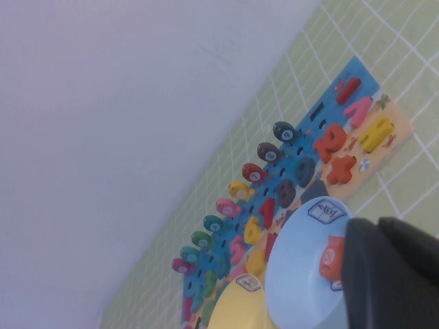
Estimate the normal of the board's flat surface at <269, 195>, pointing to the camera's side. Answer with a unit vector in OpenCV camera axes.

x=-0.88, y=-0.37, z=-0.31

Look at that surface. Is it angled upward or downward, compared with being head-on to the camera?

Up

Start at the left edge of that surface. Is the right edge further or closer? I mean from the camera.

Closer

